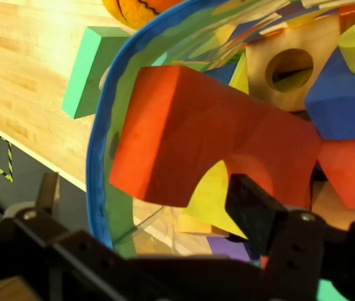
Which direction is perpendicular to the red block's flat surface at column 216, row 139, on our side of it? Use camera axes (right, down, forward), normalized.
(0.68, 0.19, -0.71)

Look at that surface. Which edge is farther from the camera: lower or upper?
the lower edge

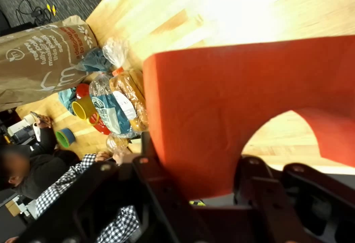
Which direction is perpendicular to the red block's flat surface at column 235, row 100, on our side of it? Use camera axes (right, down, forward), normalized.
(0.19, 0.19, -0.96)

